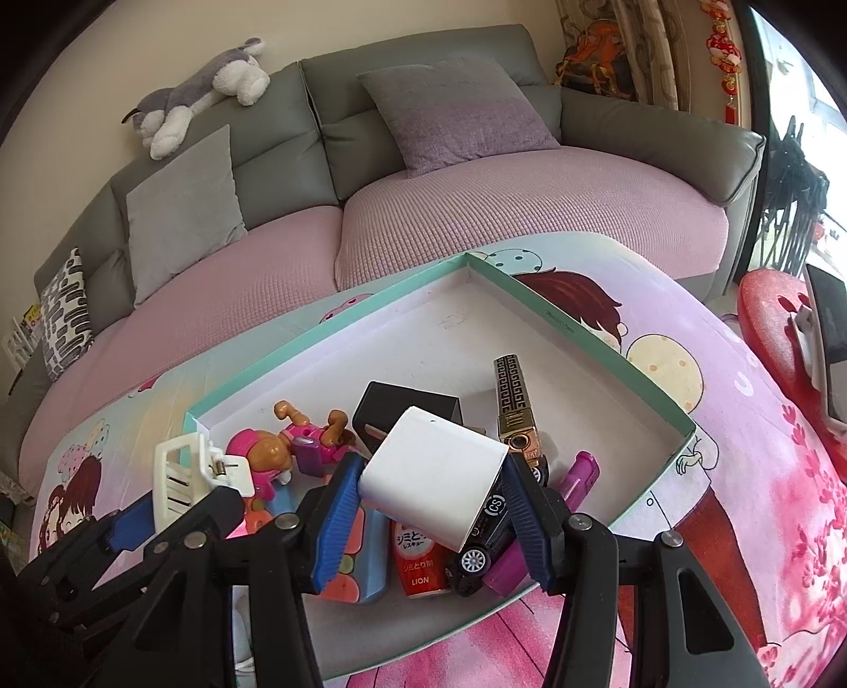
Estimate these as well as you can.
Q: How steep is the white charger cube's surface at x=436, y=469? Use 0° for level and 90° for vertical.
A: 10 deg
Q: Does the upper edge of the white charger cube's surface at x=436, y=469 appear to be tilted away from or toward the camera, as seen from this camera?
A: Away
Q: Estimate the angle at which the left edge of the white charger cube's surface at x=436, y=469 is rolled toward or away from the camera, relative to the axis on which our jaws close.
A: Away by 3 deg
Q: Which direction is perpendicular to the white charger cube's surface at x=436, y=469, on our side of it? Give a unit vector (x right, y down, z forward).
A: [-0.07, -0.68, -0.73]
